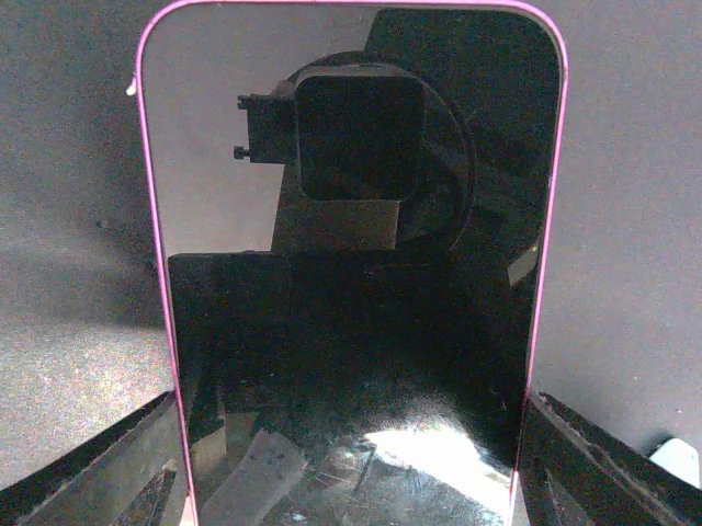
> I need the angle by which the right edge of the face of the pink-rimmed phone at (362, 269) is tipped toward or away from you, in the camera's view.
4 degrees away from me
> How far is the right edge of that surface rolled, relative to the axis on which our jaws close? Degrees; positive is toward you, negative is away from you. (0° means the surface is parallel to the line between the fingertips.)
-3
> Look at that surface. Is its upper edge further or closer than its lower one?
closer
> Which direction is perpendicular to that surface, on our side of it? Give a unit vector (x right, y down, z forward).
x=0.04, y=0.19, z=-0.98
